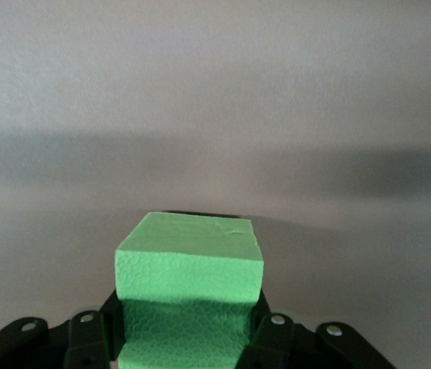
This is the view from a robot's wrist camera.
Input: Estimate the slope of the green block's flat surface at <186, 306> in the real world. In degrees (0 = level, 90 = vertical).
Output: 2 deg
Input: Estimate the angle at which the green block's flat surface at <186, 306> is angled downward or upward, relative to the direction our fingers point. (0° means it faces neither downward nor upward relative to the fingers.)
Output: 7 deg downward
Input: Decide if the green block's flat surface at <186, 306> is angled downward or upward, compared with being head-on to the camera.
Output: Downward
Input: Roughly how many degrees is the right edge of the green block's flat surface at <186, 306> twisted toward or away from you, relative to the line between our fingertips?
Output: 3 deg toward me
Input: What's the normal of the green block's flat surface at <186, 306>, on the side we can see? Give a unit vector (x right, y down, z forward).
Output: x=-0.02, y=0.20, z=-0.98
